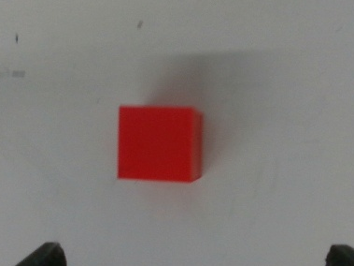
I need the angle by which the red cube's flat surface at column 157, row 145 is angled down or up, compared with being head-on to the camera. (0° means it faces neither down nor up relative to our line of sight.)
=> 1 degree down
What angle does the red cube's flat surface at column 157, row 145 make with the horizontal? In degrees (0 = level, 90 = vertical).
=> 2 degrees
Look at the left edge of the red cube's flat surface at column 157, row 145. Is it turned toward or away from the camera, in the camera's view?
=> away from the camera
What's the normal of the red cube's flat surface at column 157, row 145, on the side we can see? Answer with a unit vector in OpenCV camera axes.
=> x=-0.16, y=-0.01, z=-0.99
